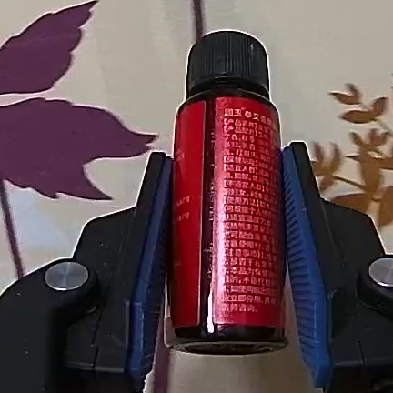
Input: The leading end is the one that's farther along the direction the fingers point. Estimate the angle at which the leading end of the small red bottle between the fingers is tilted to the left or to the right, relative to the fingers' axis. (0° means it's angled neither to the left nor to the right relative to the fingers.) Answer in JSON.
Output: {"direction": "right", "degrees": 1}
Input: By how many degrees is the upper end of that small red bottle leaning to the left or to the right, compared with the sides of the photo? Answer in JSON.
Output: {"direction": "none", "degrees": 0}
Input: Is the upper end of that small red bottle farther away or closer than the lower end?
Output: Farther away.
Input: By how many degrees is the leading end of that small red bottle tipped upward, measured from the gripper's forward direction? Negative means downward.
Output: 33
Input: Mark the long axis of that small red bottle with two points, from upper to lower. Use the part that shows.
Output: (225, 31) and (223, 354)
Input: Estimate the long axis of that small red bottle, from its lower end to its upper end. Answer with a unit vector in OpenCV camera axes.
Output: x=0.03, y=-0.91, z=0.41
